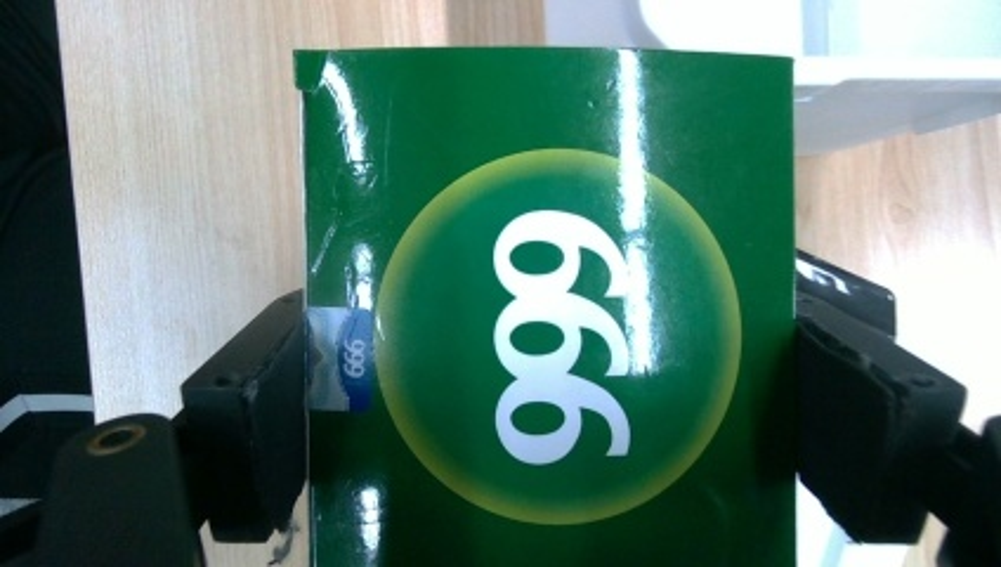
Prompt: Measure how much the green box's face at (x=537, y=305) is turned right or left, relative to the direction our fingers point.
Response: right by 1 degree

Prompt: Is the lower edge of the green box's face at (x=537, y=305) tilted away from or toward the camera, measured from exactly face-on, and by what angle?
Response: away by 5 degrees

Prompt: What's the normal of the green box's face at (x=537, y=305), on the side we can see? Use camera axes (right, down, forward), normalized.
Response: x=0.03, y=0.04, z=-1.00

